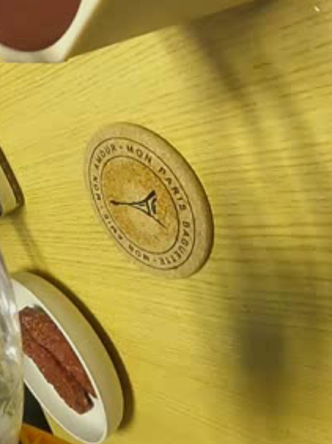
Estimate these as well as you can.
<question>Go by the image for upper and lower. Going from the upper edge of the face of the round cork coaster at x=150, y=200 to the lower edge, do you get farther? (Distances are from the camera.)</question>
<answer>Yes</answer>
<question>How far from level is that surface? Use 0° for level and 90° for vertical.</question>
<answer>2 degrees</answer>
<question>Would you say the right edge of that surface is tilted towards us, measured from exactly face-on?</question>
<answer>Yes</answer>
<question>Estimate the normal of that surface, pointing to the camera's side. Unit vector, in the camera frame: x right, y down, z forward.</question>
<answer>x=-0.70, y=0.39, z=-0.60</answer>
